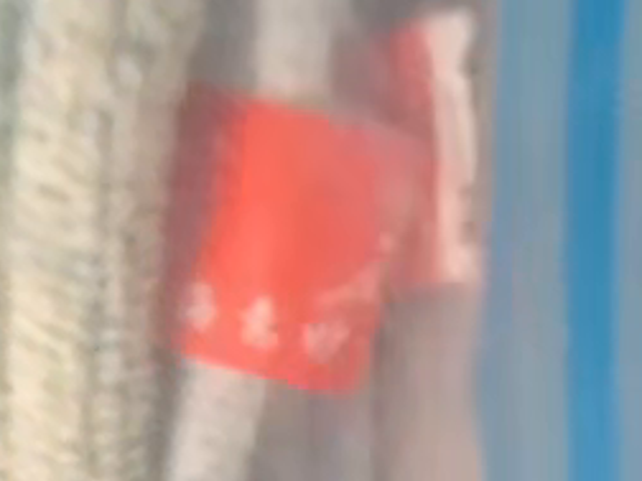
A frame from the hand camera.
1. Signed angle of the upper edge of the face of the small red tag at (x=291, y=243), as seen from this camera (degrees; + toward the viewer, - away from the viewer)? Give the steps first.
Normal (right, down, forward): x=-0.62, y=0.10, z=-0.78
Result: 7
